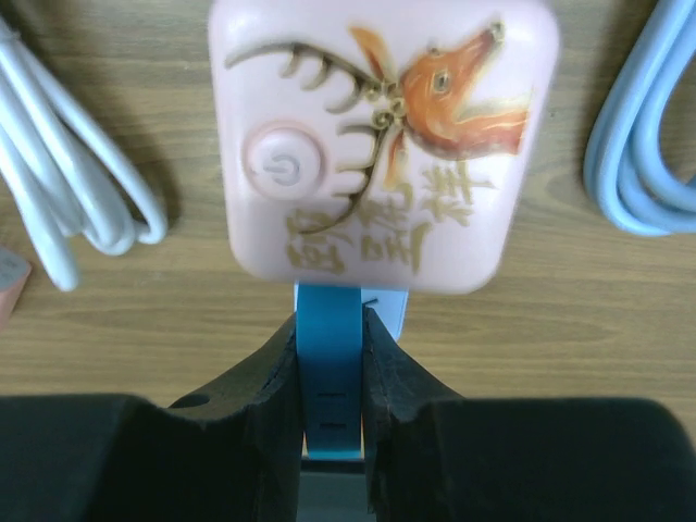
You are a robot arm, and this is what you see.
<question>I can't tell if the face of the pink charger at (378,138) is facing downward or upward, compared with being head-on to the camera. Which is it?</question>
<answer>down</answer>
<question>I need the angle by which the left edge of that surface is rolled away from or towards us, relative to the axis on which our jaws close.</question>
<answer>3° away</answer>
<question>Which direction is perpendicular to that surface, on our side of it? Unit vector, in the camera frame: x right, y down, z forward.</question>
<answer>(-0.05, 0.54, -0.84)</answer>
